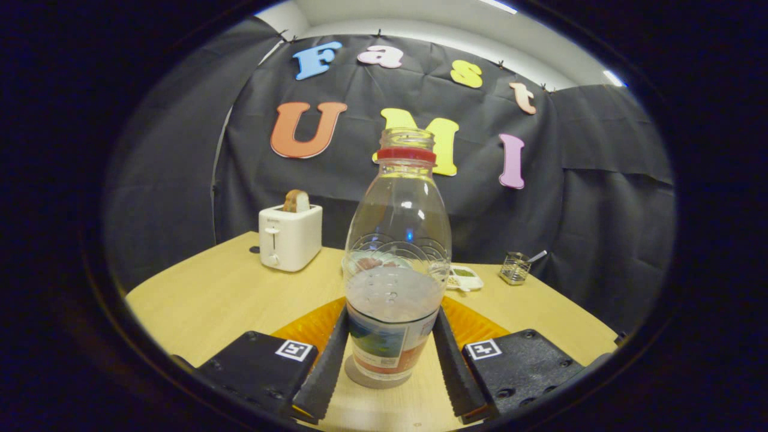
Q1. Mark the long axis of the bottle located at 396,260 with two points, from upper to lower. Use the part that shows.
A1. 410,128 and 378,388

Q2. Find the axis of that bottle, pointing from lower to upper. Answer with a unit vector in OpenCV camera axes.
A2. (0.10, -1.00, 0.02)

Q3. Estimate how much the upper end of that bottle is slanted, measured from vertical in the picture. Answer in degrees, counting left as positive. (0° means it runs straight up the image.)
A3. -7

